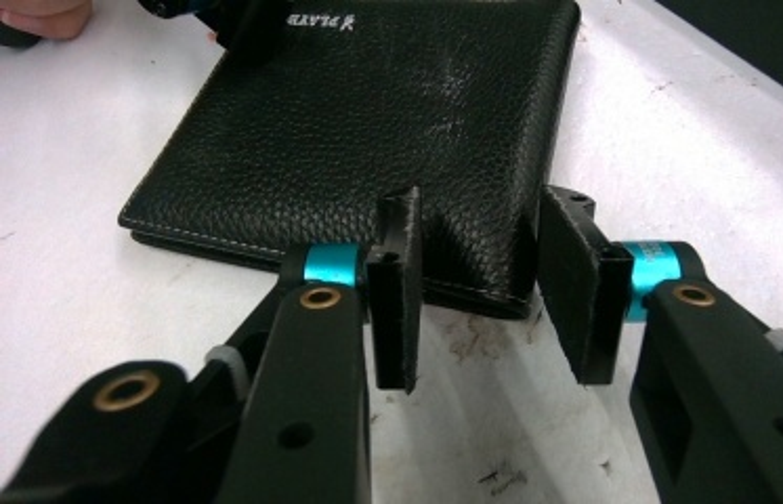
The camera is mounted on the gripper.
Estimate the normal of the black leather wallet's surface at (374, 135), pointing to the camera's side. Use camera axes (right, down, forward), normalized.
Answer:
[-0.21, -0.43, -0.88]
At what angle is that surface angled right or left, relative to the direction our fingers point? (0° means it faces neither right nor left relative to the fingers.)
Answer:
9 deg left
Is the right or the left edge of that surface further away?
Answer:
Left
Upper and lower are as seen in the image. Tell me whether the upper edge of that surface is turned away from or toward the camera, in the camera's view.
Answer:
Away
